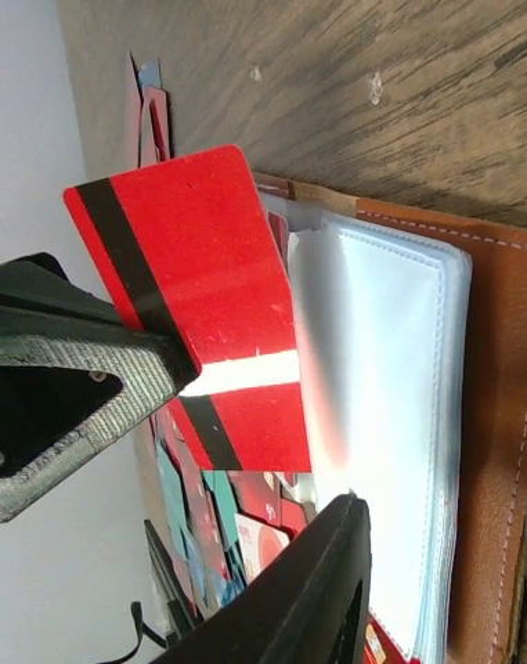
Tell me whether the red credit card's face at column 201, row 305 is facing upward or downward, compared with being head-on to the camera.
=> down
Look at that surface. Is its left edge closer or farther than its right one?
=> farther
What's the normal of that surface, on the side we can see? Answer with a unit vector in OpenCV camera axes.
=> (-0.42, 0.46, -0.78)
